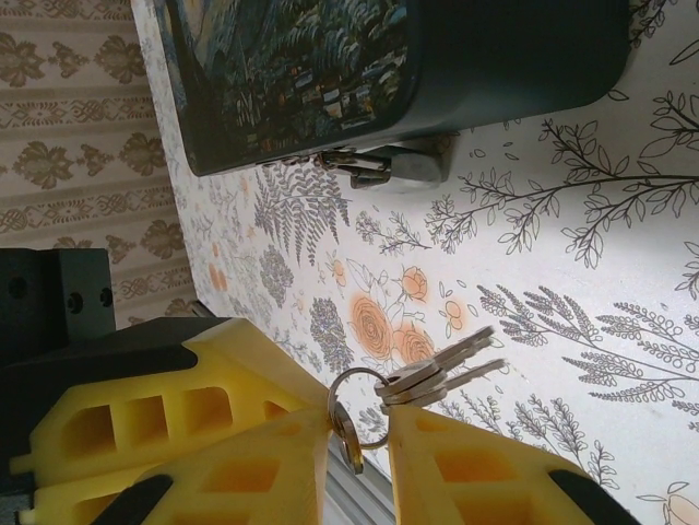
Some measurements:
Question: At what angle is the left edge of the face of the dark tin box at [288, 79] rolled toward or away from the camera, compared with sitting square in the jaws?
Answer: away from the camera by 56°

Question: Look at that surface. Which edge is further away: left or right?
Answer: the left edge

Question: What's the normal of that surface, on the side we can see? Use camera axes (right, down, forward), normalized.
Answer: x=-0.83, y=0.23, z=-0.51

